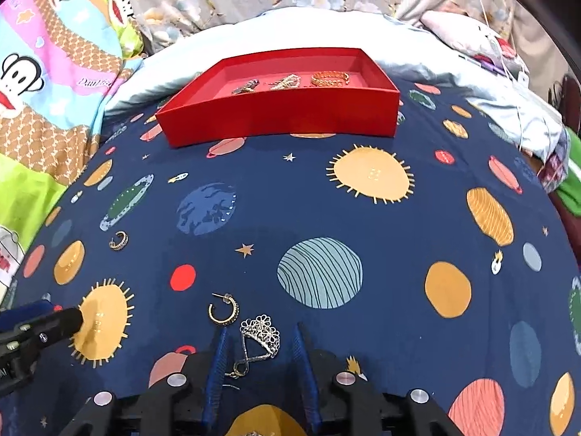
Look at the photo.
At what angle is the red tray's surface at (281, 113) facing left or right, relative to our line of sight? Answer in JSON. {"direction": "left", "degrees": 8}
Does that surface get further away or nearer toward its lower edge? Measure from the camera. further away
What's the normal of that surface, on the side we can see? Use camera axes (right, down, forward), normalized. (-0.11, 0.76, -0.64)
